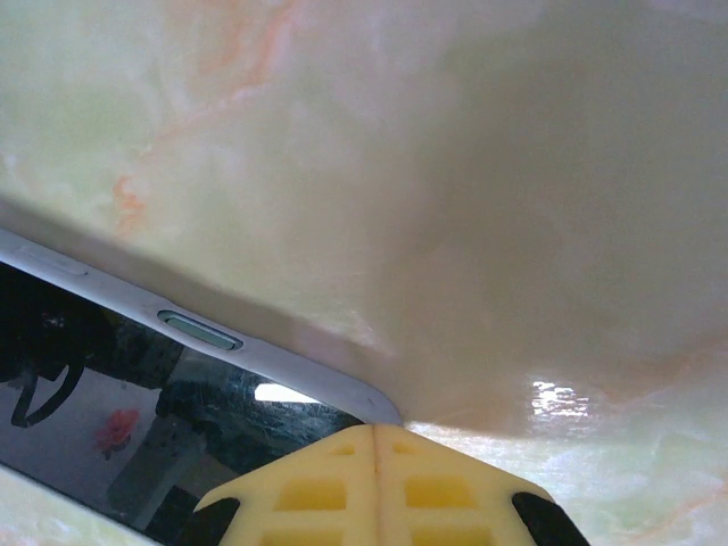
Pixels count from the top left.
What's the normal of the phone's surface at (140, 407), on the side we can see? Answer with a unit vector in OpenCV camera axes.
(-0.27, 0.30, -0.92)

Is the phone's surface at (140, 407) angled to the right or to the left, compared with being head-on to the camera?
To the left

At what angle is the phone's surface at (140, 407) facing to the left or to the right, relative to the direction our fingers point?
15° to the left

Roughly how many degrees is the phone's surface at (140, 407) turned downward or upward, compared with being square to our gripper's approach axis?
7° upward

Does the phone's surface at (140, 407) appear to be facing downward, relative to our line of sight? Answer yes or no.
Yes

